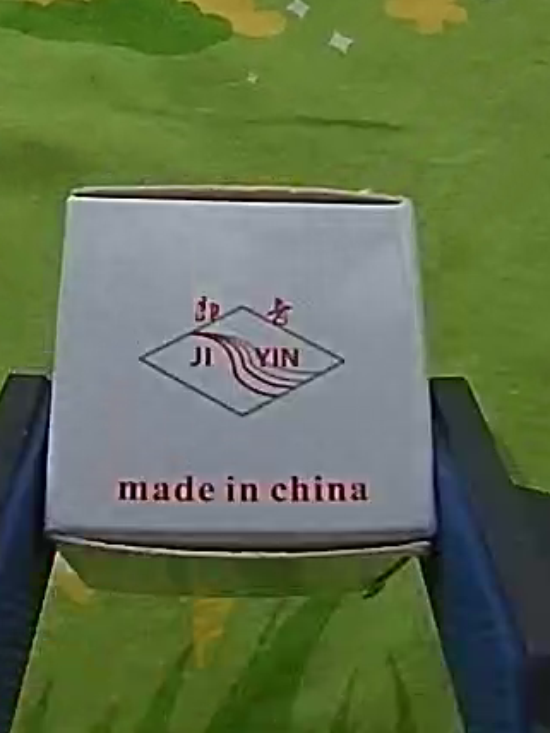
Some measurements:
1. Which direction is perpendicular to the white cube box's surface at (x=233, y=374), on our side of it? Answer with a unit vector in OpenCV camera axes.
(0.07, -0.35, -0.93)
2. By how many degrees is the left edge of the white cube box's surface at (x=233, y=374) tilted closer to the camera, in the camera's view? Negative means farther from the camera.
2
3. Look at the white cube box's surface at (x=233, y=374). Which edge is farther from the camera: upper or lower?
upper
